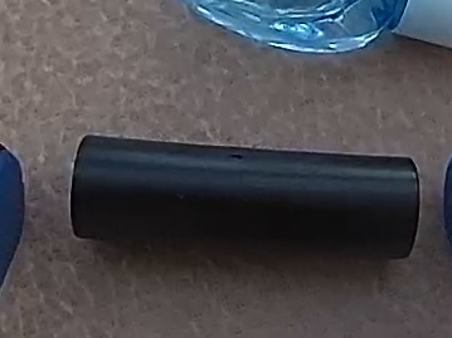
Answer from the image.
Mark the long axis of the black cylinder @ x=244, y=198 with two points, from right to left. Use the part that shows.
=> x=418, y=205 and x=71, y=184
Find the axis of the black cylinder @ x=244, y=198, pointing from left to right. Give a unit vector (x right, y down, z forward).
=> x=1.00, y=0.07, z=0.01
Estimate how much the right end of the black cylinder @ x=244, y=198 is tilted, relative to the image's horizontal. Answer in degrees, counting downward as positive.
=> 3
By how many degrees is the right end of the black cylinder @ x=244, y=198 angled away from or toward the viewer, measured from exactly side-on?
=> Away by 2 degrees
